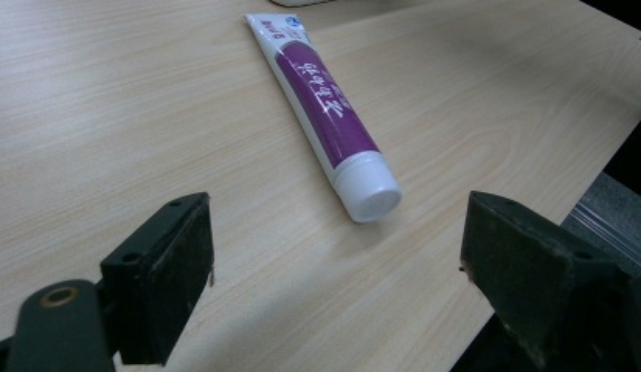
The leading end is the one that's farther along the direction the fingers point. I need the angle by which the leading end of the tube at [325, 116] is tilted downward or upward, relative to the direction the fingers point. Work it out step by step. Ends: upper [262, 4]; lower [381, 217]
Axis, lower to upper (right, down, forward): [-0.35, -0.75, 0.56]
Fingers: [-0.02, -0.30, 0.95]
Result: up by 36°
